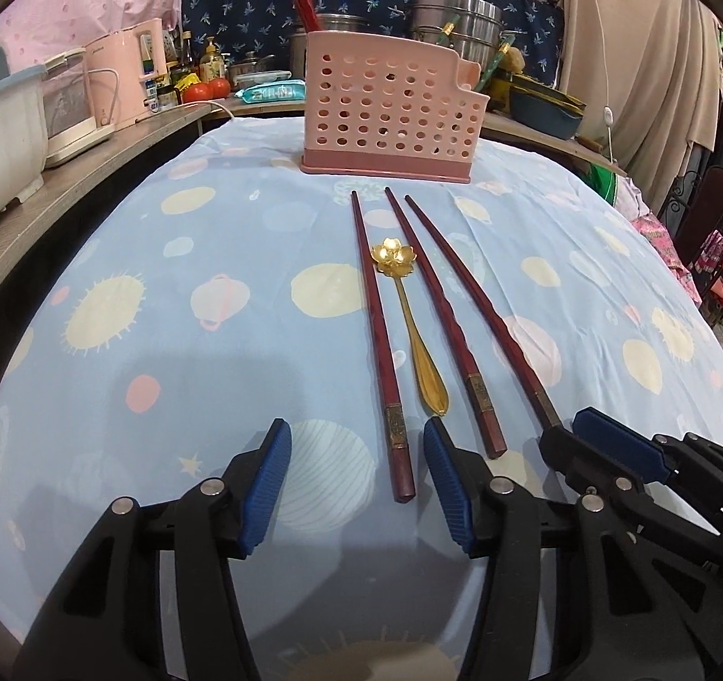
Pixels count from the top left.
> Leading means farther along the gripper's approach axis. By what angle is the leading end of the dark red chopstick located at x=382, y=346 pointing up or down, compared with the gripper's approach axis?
36 degrees up
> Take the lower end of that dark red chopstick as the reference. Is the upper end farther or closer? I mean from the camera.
farther
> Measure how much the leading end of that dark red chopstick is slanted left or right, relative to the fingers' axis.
6 degrees left
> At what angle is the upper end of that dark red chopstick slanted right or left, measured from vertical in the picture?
10 degrees left
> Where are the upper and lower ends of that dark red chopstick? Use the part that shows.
x=353, y=191 and x=406, y=502
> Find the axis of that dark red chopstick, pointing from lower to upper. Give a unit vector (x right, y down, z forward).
[-0.10, -0.77, 0.62]
